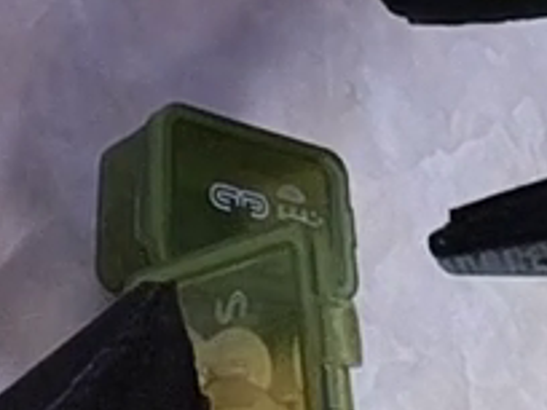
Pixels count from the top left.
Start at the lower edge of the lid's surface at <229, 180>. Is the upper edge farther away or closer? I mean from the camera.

farther away

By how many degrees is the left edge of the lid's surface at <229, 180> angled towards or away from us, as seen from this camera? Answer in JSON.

{"direction": "towards", "degrees": 32}

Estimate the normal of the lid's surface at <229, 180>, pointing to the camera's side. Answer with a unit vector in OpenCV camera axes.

x=0.54, y=-0.23, z=-0.81

